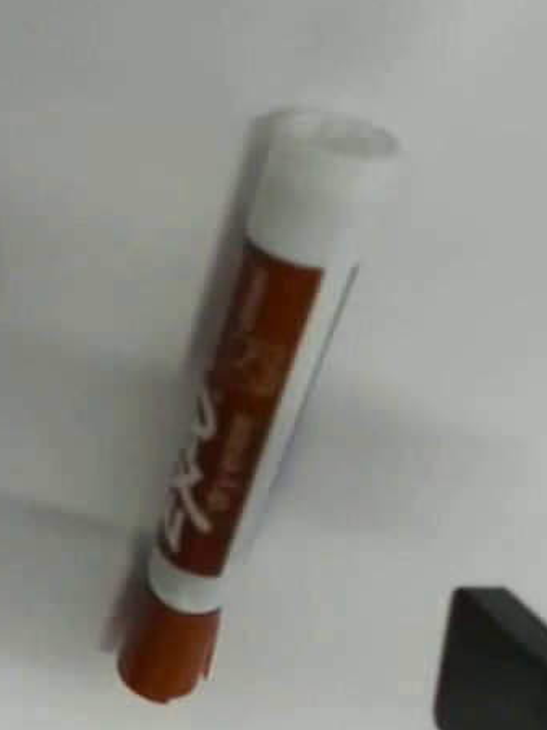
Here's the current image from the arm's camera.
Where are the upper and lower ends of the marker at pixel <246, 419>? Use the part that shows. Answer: <348, 116> and <152, 701>
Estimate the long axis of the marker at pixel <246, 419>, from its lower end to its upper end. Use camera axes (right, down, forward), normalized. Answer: [0.27, -0.85, -0.46]
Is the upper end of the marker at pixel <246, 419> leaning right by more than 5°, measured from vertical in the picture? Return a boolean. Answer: true
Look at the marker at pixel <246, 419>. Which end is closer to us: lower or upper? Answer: upper
